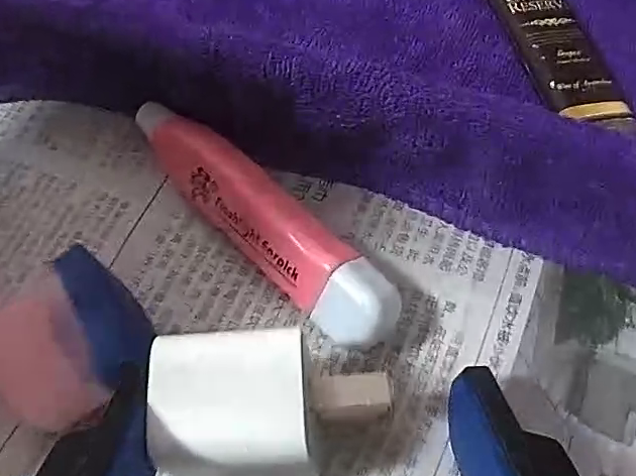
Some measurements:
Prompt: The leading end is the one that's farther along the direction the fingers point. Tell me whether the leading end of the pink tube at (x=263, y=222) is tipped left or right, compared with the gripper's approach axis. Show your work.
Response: Ends: left (x=140, y=109); right (x=387, y=335)
Axis, right to left (right, down, forward): [-0.68, -0.59, 0.44]
Fingers: [-0.01, -0.28, 0.96]
Result: left

